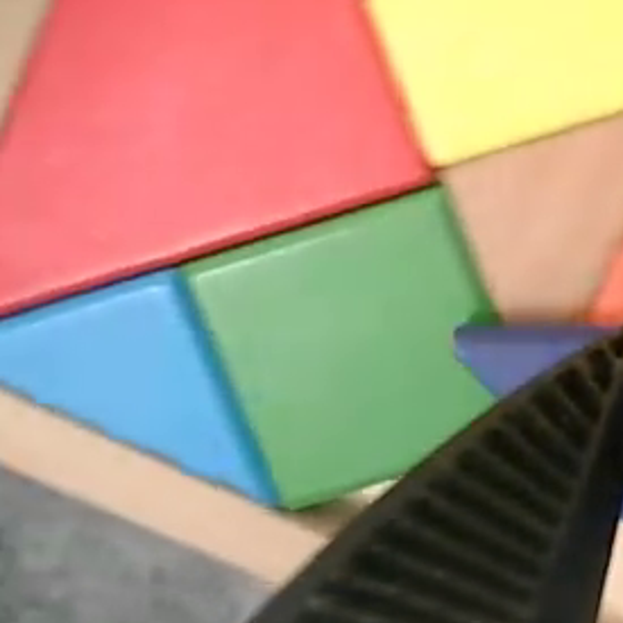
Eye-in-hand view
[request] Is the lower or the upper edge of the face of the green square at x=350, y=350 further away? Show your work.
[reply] Normal (right, down, forward): (-0.36, 0.31, -0.88)
Result: lower
